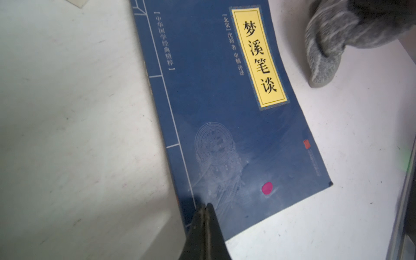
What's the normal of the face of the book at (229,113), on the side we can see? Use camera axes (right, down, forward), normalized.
[0.34, -0.17, -0.93]

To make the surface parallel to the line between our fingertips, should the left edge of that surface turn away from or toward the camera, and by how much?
Turn it 19 deg away from the camera.

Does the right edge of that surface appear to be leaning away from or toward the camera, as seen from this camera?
Away from the camera.

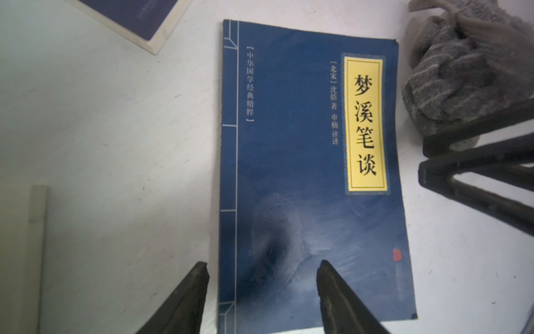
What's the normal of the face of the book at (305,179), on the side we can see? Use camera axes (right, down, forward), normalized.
[0.21, -0.06, -0.98]

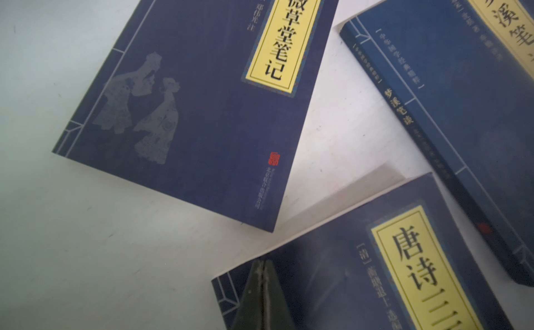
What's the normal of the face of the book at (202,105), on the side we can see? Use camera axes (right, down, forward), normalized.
[0.06, -0.18, -0.98]

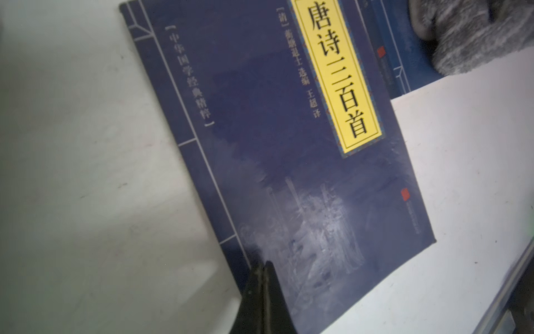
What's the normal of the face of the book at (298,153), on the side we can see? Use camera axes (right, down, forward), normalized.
[0.30, -0.01, -0.95]

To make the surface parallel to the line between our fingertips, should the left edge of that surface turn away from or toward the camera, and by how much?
Turn it 17 deg away from the camera.

